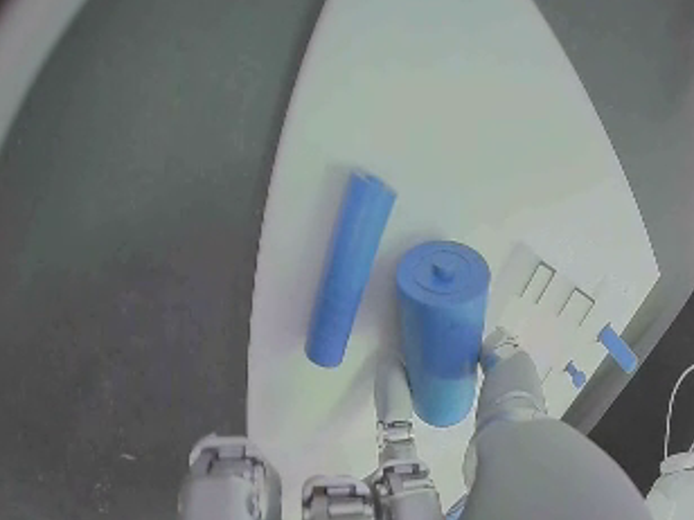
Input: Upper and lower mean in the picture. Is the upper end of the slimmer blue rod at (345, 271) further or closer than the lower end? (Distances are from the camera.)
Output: Closer
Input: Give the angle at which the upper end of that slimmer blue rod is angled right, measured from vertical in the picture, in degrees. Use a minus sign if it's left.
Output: 16
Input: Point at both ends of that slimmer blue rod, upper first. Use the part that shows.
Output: (375, 176) and (322, 366)
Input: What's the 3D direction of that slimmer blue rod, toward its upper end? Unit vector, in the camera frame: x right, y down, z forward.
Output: (0.31, -0.91, -0.29)
